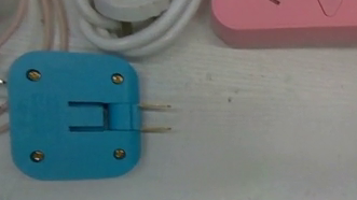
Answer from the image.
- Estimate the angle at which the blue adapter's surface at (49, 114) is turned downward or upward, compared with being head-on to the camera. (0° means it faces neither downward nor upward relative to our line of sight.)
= 1 deg up
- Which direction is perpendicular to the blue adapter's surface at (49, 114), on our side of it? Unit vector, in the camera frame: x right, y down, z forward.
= (0.11, -0.05, -0.99)
